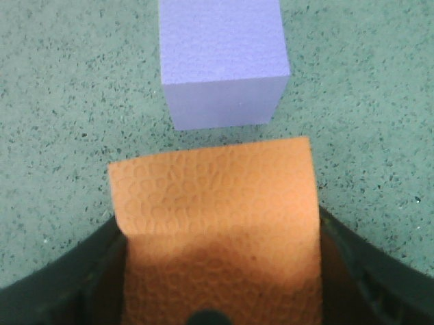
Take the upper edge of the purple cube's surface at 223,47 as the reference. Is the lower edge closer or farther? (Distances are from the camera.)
closer
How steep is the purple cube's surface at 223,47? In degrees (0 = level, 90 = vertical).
0°
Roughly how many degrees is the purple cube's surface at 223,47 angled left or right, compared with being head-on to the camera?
2° right
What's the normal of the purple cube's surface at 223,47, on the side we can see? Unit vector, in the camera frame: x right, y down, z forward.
x=0.01, y=-0.27, z=-0.96
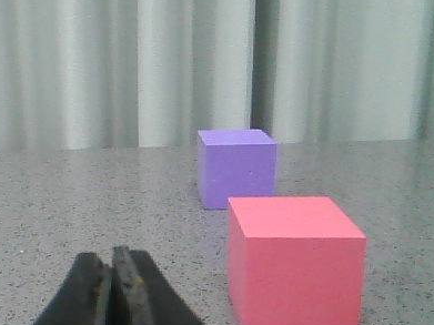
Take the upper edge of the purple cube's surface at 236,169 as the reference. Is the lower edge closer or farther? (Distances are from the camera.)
farther
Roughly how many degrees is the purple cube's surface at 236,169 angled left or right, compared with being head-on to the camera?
12° right
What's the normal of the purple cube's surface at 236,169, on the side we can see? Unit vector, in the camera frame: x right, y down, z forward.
x=0.17, y=0.30, z=-0.94
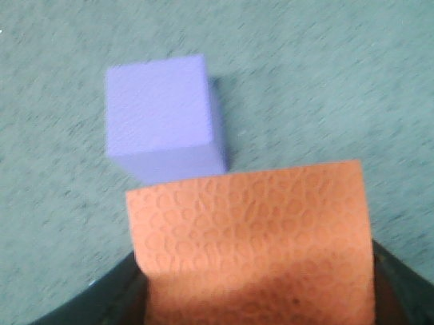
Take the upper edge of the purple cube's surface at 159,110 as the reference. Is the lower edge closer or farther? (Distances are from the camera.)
closer
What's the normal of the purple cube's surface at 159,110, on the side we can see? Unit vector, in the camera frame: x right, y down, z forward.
x=-0.18, y=-0.35, z=-0.92
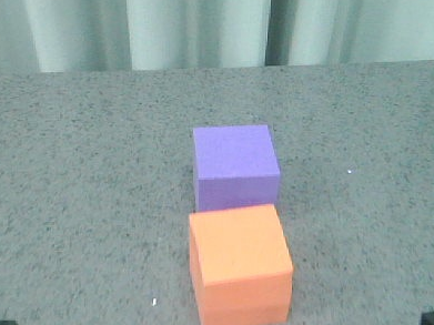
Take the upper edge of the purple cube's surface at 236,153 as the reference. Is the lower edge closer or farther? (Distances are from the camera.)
closer
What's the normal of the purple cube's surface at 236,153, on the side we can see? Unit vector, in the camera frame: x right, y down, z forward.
x=0.03, y=-0.74, z=-0.67
